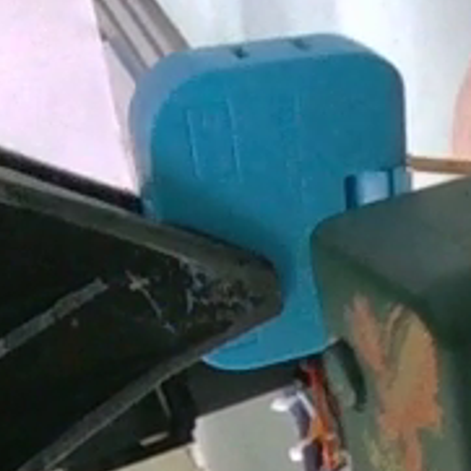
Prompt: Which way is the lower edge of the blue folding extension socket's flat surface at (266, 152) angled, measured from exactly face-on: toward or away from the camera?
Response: Away

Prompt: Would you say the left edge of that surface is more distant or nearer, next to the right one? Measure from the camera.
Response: Nearer

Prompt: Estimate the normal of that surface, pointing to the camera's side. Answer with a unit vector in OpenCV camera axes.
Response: x=0.29, y=0.28, z=-0.92

